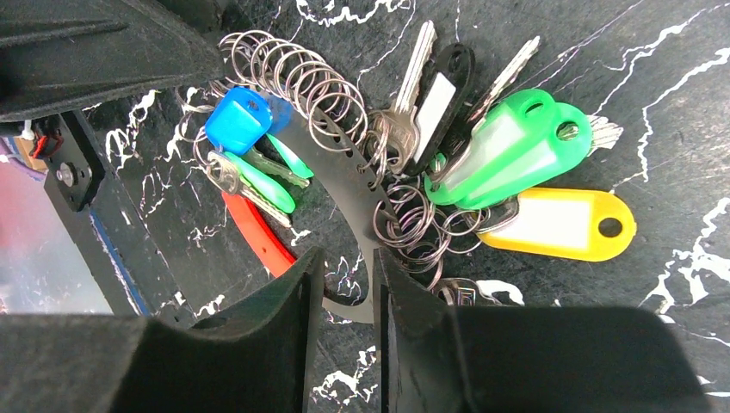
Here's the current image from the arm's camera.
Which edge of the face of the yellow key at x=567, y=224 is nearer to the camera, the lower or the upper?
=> upper
